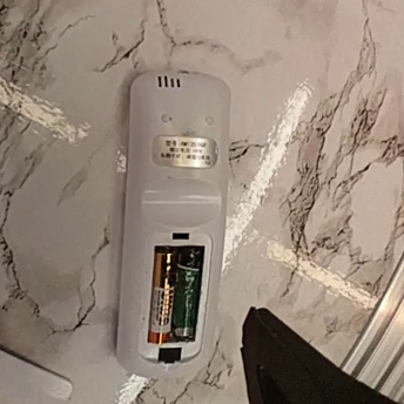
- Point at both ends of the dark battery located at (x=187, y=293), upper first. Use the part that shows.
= (x=190, y=246) and (x=183, y=340)
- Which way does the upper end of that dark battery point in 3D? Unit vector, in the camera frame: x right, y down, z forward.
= (0.03, -0.99, -0.12)
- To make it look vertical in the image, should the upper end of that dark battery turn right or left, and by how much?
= turn it 4° left
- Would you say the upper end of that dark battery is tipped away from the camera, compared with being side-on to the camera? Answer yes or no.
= no
